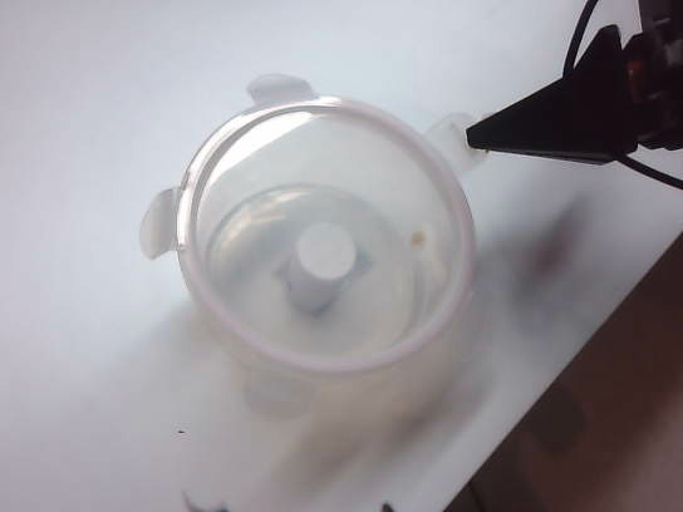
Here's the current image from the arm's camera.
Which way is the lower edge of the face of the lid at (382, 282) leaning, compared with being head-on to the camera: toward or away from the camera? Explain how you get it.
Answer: Normal (right, down, forward): (0.19, -0.38, -0.91)
Result: Toward.
